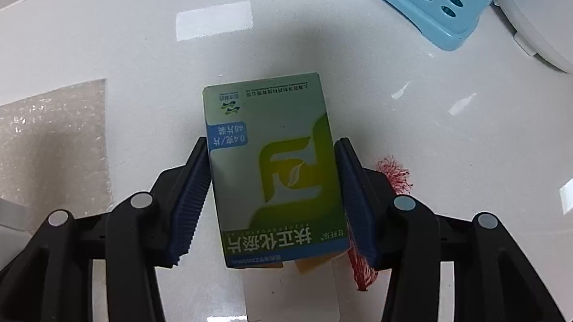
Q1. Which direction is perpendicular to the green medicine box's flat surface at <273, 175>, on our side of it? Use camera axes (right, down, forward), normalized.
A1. (0.04, -0.04, -1.00)

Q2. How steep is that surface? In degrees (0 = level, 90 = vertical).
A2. 7 degrees

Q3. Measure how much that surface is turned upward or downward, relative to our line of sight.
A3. 0 degrees

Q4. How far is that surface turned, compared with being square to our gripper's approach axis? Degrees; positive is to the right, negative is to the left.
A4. 0

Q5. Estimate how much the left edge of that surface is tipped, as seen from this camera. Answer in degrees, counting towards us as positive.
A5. 0

